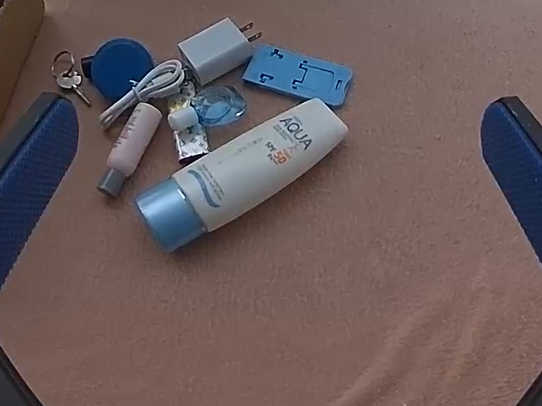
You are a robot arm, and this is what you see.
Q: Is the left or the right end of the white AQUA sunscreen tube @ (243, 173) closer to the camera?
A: Left.
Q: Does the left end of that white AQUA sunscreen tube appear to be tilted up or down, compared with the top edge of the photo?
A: Down.
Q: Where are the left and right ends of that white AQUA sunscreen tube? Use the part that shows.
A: (147, 229) and (336, 112)
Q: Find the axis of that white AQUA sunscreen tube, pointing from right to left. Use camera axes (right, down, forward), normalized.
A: x=-0.80, y=0.56, z=-0.22
